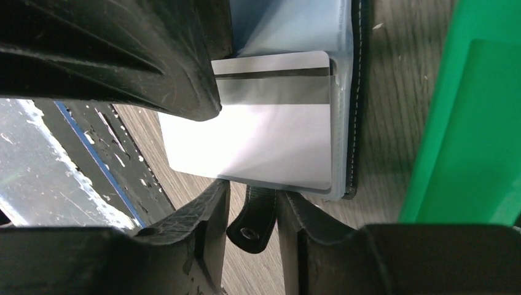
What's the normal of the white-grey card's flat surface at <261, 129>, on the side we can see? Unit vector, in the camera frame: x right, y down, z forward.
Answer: [-0.41, 0.43, -0.81]
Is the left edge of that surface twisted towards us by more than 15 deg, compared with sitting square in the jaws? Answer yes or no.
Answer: no
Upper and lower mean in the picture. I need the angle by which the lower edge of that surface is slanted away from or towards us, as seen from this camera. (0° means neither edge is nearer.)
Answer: 24 deg away
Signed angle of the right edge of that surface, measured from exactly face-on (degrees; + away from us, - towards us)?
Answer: -26
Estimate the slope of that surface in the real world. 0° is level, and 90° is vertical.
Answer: 7 deg
